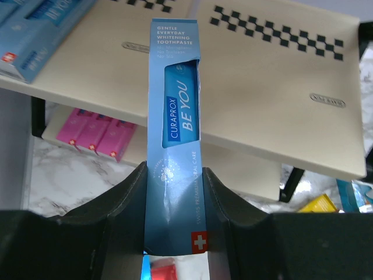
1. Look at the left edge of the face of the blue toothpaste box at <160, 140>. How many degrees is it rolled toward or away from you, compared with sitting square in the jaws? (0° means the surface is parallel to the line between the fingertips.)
6 degrees toward me.
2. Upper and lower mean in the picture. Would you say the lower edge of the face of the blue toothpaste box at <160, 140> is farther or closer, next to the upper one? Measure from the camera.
Closer.
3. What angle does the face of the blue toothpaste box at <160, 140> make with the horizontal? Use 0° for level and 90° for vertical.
3 degrees.
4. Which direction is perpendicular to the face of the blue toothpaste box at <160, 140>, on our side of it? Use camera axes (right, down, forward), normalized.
(0.09, -0.33, -0.94)
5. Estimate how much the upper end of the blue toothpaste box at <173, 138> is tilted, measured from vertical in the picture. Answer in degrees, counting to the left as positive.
1
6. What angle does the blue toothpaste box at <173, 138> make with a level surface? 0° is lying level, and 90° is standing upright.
2 degrees.
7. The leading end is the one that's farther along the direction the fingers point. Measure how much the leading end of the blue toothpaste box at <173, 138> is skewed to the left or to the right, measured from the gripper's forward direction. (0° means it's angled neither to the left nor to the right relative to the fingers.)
3 degrees to the left.
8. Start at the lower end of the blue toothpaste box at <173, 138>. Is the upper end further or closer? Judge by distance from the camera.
Further.
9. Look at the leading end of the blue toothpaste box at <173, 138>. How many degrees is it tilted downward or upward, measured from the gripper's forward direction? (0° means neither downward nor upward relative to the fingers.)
20 degrees upward.
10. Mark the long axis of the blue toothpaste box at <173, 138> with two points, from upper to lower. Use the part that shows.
<170, 19> and <176, 255>
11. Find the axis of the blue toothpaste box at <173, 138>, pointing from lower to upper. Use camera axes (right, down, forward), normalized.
(-0.04, -0.94, 0.35)
